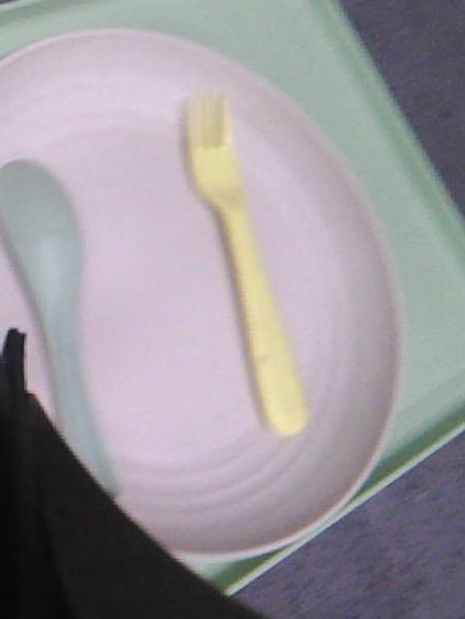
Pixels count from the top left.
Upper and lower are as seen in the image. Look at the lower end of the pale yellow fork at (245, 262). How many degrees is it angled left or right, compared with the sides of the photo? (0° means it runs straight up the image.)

17° right

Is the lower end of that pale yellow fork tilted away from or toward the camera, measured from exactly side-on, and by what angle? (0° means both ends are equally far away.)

8° toward the camera

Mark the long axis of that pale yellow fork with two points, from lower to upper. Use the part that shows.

(296, 433) and (196, 96)

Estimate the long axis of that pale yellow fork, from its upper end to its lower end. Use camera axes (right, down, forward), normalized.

[0.26, 0.96, -0.07]

